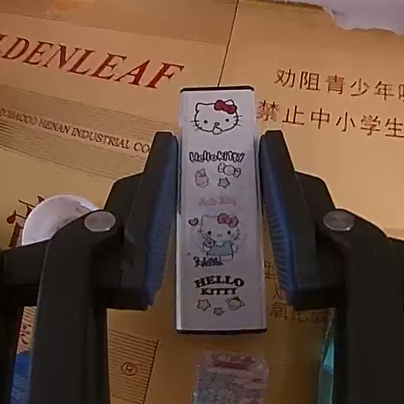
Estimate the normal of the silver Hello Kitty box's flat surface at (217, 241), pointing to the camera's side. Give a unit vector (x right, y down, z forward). x=-0.06, y=-0.07, z=-1.00
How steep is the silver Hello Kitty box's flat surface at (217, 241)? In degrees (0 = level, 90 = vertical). 7 degrees
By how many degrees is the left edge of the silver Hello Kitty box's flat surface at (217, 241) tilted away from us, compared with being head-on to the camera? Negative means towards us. 1
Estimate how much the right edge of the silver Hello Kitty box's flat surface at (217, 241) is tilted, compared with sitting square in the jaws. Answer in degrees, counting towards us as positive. 1
